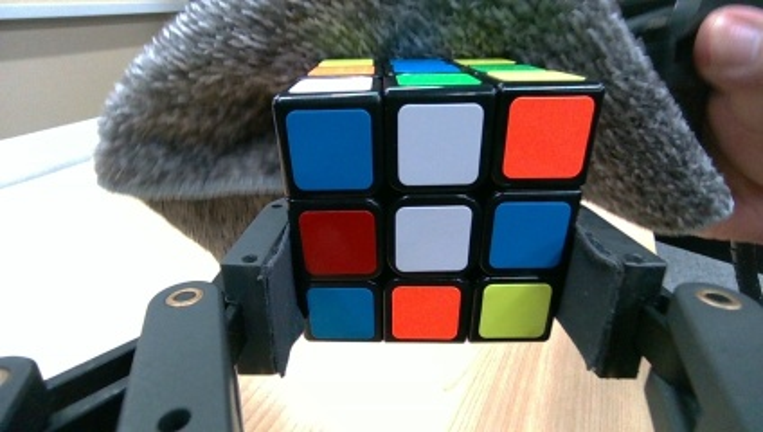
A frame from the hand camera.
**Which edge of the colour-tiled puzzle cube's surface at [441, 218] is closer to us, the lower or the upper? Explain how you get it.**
Normal (right, down, forward): x=-0.01, y=0.42, z=-0.91
Result: Upper.

